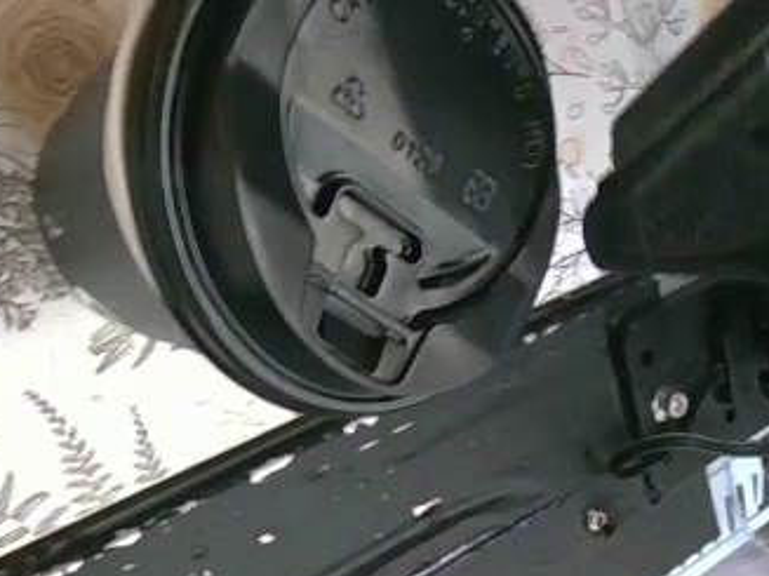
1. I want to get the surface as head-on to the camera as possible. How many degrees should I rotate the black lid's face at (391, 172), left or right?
turn it 36 degrees left
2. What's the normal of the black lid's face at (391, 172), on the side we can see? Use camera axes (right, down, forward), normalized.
(0.58, 0.01, -0.82)
